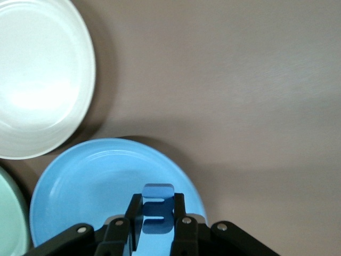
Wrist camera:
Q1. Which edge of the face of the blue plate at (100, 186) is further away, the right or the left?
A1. Left.

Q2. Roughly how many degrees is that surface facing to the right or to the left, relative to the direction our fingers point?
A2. Left by 6 deg.

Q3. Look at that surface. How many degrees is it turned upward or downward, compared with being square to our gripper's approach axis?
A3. Down by 1 deg.

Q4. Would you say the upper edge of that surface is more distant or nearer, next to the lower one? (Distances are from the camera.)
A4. Nearer.

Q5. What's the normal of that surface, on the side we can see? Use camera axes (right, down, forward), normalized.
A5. [-0.10, 0.13, -0.99]

